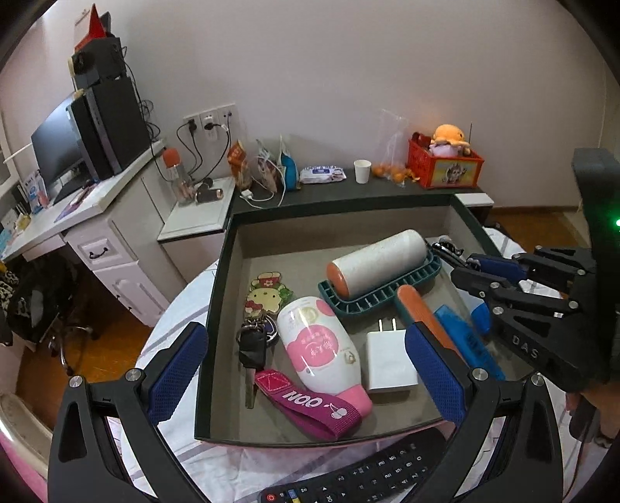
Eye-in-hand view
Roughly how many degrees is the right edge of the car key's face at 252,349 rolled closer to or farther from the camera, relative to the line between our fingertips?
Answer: 5 degrees closer to the camera
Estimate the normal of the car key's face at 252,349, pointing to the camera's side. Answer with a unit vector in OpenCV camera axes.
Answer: (-0.05, -0.49, -0.87)
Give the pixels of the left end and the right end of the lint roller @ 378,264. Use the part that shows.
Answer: 331,286 and 424,241
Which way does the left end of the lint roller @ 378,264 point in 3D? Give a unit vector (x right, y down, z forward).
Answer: (-0.90, 0.37, -0.23)
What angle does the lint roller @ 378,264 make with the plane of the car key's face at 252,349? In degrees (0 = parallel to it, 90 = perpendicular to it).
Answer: 4 degrees
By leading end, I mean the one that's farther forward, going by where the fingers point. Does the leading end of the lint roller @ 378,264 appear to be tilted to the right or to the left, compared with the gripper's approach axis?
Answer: to the right
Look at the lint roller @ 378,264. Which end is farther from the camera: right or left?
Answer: the right end
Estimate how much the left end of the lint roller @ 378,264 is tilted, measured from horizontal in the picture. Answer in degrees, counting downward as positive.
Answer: 26
